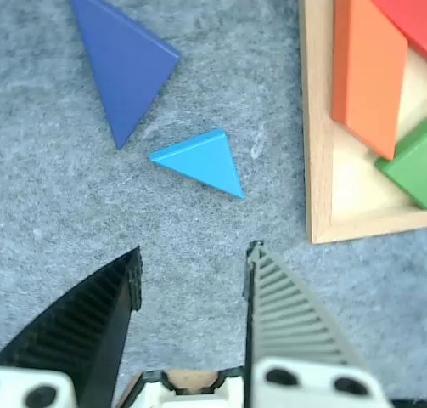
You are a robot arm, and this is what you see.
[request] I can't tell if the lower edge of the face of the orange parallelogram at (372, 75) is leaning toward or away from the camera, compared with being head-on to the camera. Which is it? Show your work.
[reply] Normal (right, down, forward): x=0.12, y=0.57, z=-0.81
Result: Away.
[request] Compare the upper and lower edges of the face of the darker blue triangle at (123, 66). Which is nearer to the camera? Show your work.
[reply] Normal (right, down, forward): x=0.14, y=0.57, z=-0.81
Result: Upper.
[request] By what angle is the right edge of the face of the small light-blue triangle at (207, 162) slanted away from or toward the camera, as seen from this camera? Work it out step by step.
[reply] Normal (right, down, forward): x=0.13, y=0.53, z=-0.84
Result: Away by 8°.
